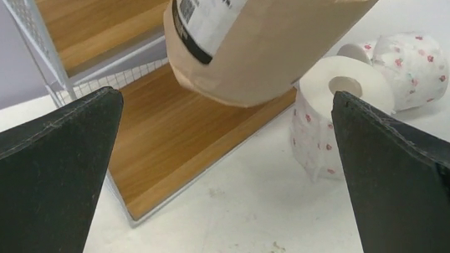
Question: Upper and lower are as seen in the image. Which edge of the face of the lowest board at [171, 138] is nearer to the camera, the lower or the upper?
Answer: The lower edge.

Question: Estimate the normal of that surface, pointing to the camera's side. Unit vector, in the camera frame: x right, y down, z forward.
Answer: (-0.02, -0.58, -0.82)

